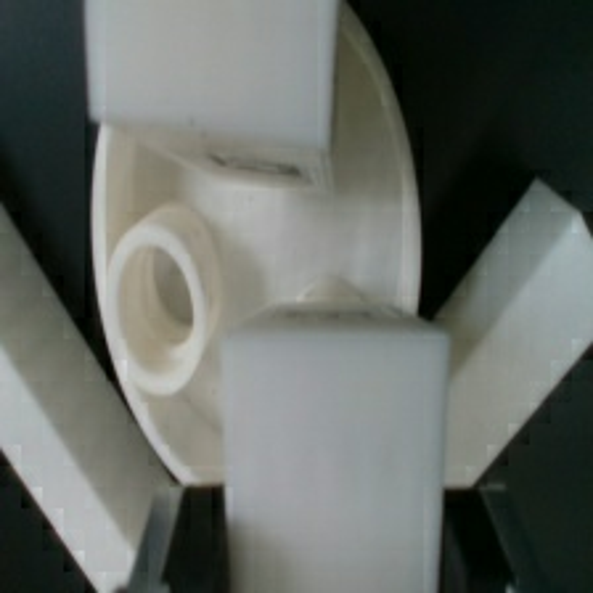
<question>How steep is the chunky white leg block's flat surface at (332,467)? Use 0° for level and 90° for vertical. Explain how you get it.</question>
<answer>Normal (right, down, forward): (-0.02, 0.22, -0.98)
Up: (-0.14, 0.33, -0.93)
Result: 10°.</answer>
